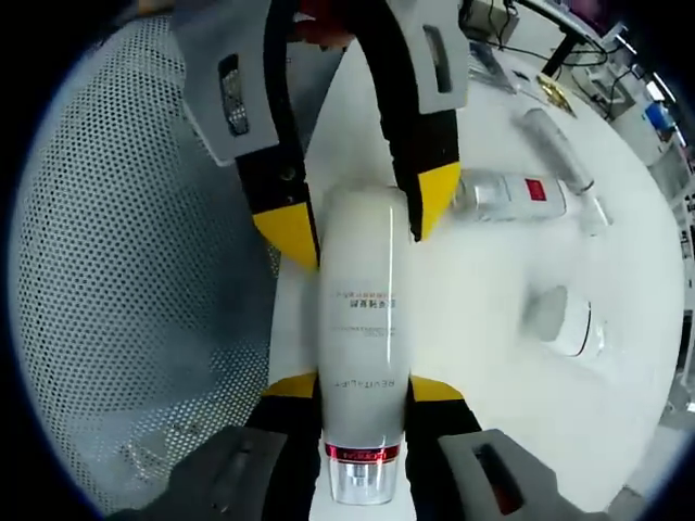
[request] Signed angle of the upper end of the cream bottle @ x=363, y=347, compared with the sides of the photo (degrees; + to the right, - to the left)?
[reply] 1
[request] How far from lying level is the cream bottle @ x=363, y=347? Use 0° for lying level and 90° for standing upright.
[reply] 2 degrees
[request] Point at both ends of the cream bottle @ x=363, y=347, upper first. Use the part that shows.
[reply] x=366, y=186 and x=359, y=505
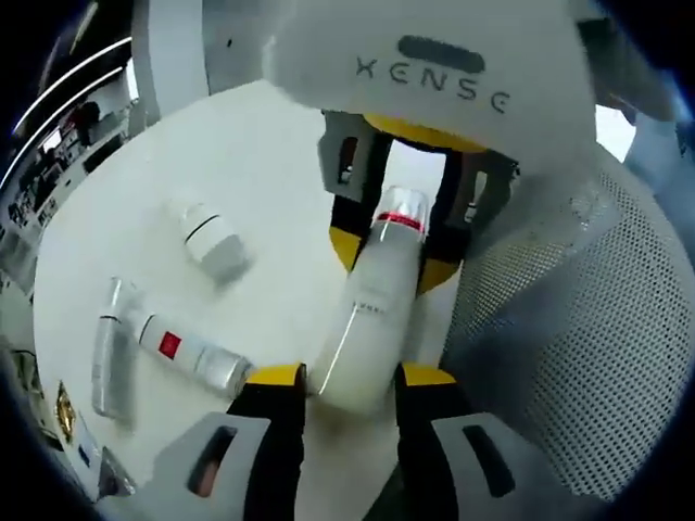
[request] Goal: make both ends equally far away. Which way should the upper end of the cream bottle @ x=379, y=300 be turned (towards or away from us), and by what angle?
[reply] Turn it towards us by 34 degrees
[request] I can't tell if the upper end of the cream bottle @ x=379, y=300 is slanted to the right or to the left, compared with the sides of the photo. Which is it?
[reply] Right
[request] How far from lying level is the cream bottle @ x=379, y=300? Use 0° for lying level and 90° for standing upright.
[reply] 4 degrees
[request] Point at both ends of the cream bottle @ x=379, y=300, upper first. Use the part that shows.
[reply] x=407, y=188 and x=345, y=410
